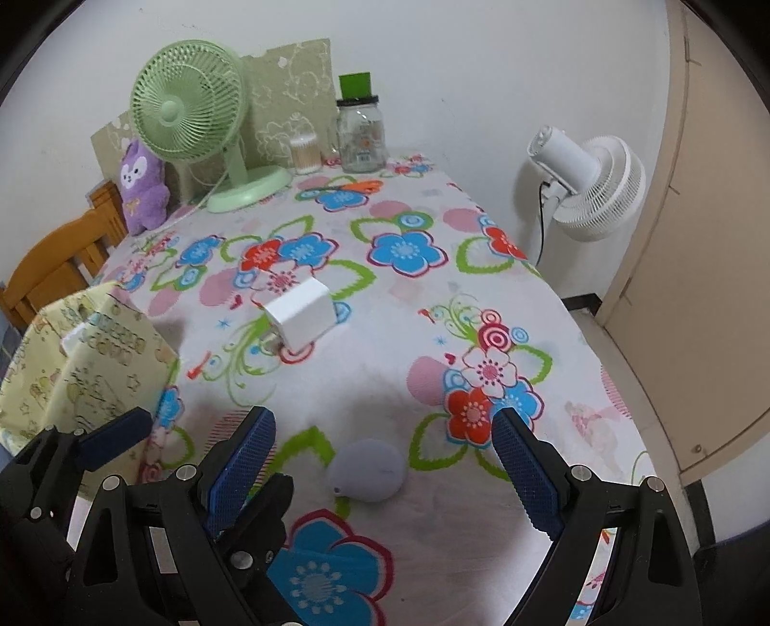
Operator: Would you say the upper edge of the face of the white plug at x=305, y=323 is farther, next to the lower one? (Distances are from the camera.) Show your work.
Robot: Normal (right, down, forward): [0.71, 0.46, -0.53]
Result: No
